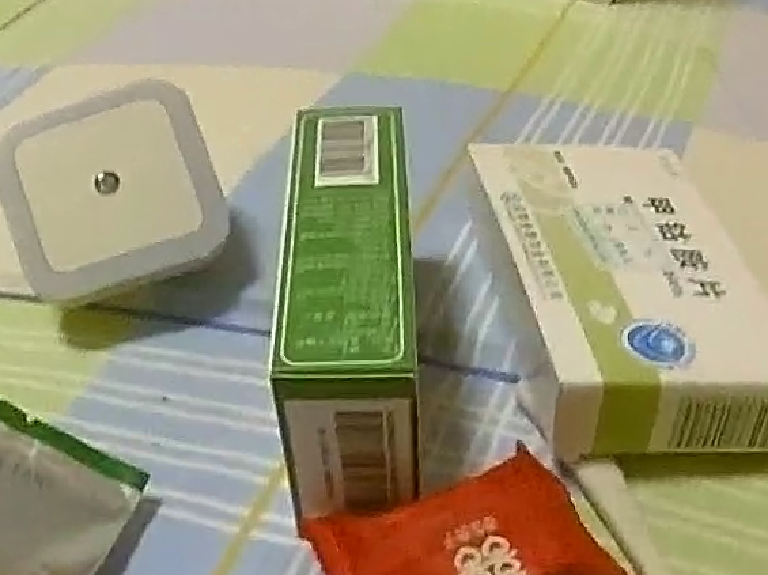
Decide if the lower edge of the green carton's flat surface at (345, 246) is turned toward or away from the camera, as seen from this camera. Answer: Toward.
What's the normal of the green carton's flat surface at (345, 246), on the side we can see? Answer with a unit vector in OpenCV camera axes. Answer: x=-0.06, y=-0.78, z=-0.62
